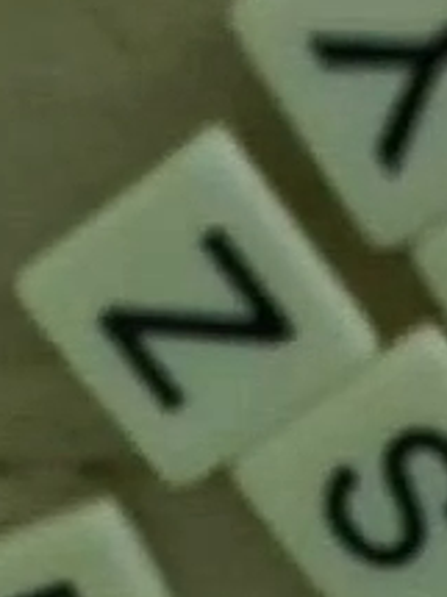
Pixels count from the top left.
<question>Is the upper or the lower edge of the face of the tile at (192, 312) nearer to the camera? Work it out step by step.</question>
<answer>Normal (right, down, forward): x=-0.15, y=0.30, z=-0.94
Result: Upper</answer>
